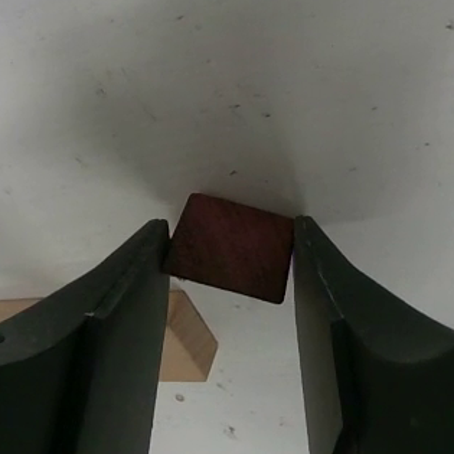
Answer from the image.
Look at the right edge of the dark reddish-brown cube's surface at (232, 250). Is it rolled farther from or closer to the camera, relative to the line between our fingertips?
farther
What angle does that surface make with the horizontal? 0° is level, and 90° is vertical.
88 deg
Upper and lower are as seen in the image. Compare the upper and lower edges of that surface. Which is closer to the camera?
lower
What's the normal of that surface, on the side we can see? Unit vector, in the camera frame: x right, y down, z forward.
(0.10, -0.64, -0.76)
